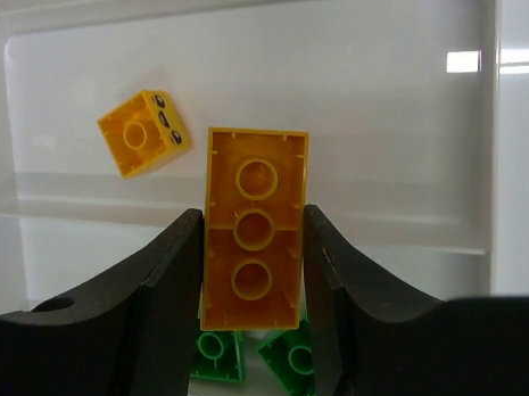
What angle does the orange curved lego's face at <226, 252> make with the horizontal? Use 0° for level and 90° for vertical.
32 degrees
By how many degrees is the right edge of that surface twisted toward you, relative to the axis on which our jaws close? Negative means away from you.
-10
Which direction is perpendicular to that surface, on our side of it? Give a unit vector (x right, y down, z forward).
x=0.16, y=0.02, z=-0.99
